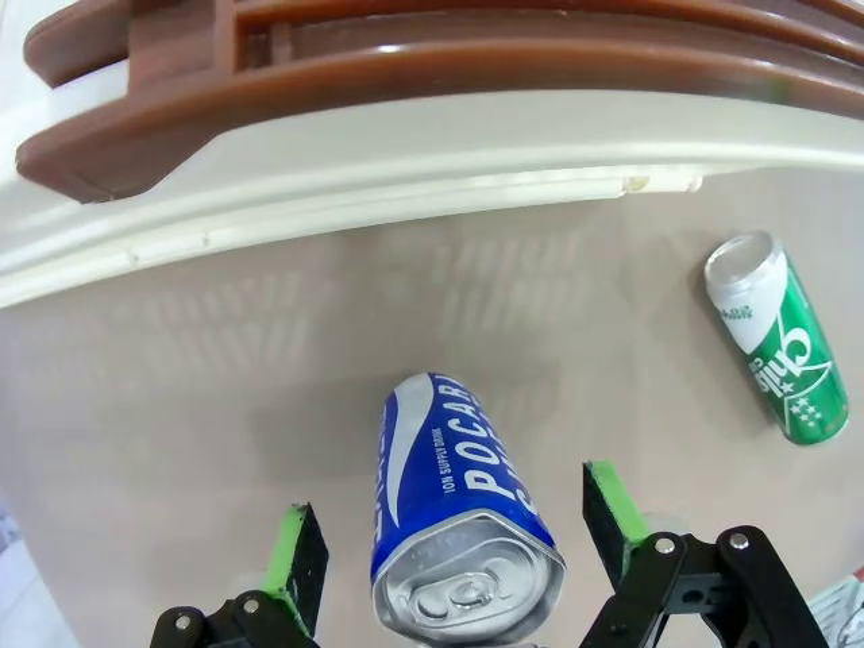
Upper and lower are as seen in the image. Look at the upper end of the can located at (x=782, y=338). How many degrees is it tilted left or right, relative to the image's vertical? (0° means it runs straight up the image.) 27° left.
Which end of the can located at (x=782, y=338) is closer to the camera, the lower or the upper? Upper.
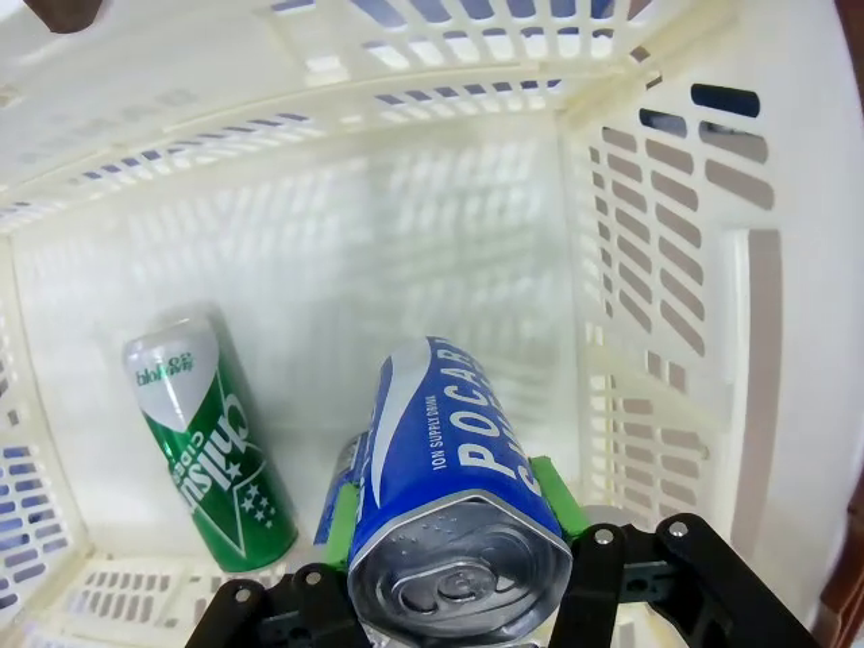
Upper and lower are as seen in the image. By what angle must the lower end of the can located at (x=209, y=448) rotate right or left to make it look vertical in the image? Turn it 22° left.
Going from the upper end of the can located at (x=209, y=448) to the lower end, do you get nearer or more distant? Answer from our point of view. More distant.
